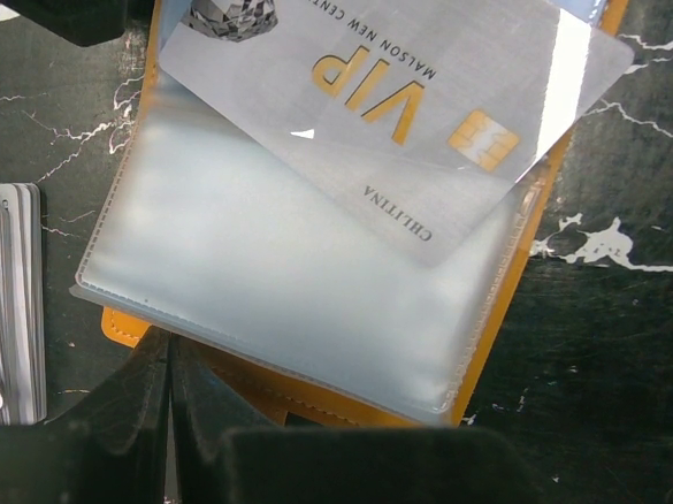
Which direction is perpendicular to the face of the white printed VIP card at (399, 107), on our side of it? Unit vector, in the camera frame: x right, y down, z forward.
[-0.11, 0.06, -0.99]

